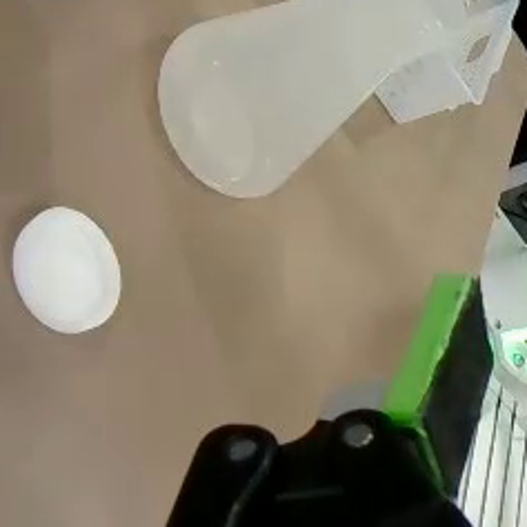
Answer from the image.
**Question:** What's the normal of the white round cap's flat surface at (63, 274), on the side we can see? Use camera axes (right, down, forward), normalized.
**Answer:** [0.70, -0.29, -0.65]

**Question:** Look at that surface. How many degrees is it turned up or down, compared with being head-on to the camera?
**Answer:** up by 18°

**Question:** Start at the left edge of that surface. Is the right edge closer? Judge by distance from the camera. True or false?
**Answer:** false

